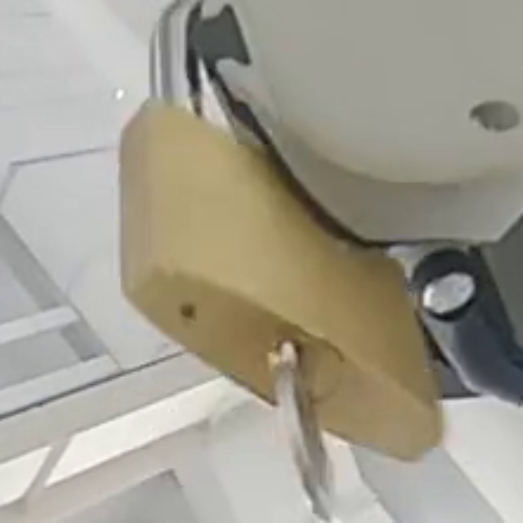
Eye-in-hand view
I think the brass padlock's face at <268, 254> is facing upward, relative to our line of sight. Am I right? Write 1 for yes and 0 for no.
1
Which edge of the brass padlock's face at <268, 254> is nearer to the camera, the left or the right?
the left edge
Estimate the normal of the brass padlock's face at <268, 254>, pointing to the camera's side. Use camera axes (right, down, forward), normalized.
x=0.41, y=-0.63, z=-0.66
